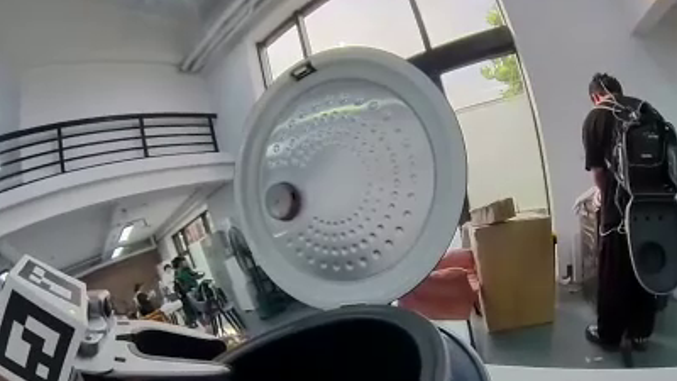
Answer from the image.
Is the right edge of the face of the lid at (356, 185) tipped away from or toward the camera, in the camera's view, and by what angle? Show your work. Normal (right, down, forward): [-0.51, -0.05, -0.86]
Result: Toward the camera by 27 degrees
